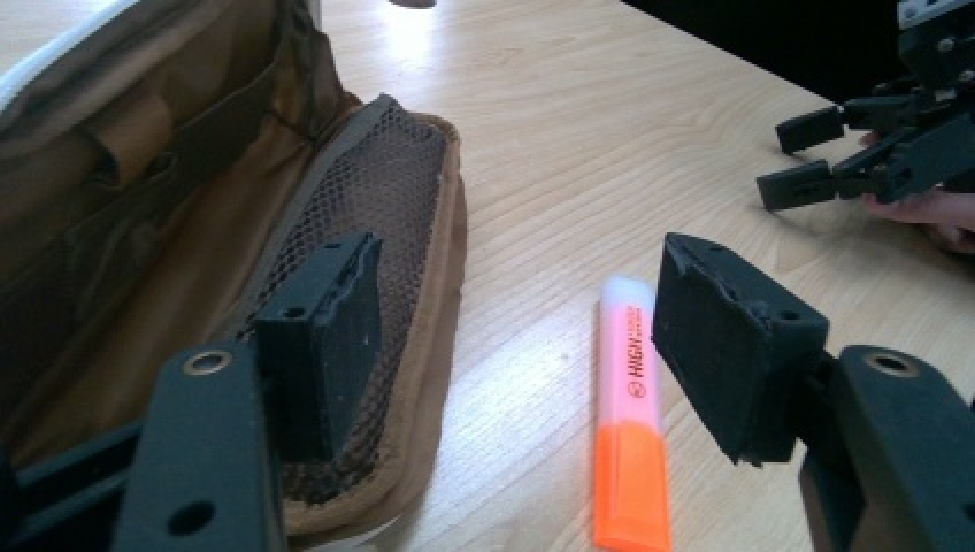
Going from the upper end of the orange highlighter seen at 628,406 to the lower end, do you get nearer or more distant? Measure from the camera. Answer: Nearer
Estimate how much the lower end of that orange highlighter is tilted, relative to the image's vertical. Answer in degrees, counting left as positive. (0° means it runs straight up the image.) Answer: -1
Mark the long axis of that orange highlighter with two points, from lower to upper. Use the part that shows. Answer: 631,551 and 624,276
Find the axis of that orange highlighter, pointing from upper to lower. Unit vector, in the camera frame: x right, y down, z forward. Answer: (-0.16, 0.73, -0.66)
